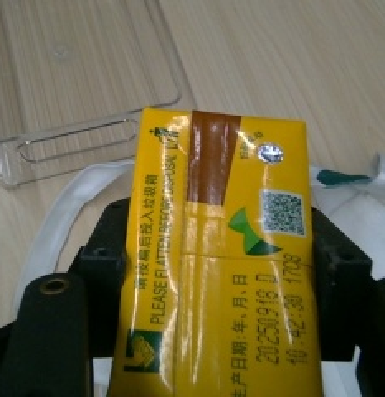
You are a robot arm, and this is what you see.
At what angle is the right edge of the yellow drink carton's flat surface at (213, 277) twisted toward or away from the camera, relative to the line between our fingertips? 0 degrees
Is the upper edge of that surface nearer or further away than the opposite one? Further away
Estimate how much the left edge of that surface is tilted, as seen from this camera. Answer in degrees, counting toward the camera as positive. 6
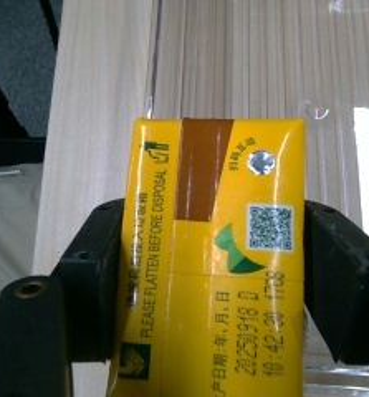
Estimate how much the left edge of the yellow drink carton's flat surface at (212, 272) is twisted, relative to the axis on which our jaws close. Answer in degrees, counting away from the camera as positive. 6
